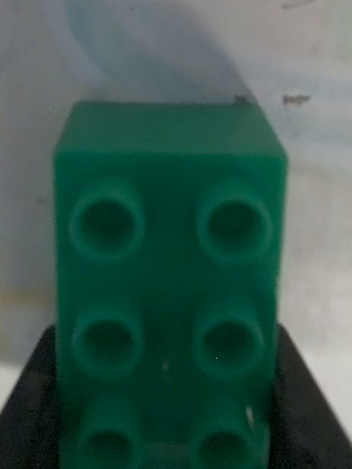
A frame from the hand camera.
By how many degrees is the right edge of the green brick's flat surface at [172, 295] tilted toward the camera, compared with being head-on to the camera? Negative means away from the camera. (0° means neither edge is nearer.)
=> -1
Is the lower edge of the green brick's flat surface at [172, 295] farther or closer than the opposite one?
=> farther
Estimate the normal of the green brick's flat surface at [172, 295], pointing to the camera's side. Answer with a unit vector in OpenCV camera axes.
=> (0.03, 0.45, -0.89)
